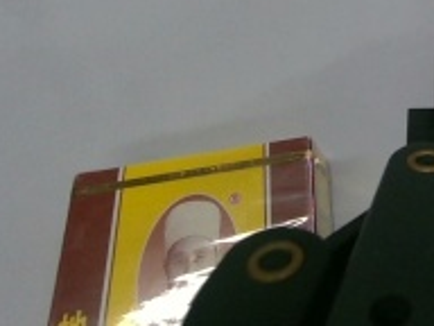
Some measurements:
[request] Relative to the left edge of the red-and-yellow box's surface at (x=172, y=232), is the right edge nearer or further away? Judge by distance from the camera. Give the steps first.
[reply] Normal (right, down, forward): (-0.34, -0.33, -0.88)
Result: Nearer
